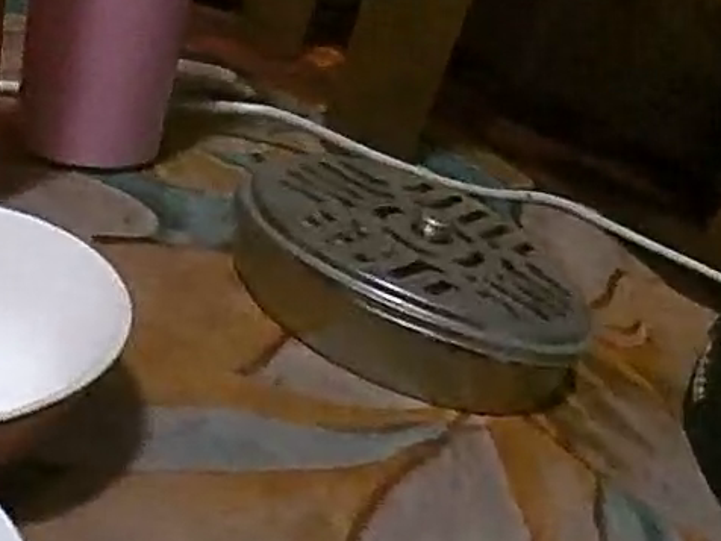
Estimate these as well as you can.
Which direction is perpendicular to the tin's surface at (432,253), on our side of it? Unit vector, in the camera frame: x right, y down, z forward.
x=0.33, y=-0.84, z=-0.44
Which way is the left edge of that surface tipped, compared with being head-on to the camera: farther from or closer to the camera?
closer
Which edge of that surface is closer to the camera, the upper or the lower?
lower
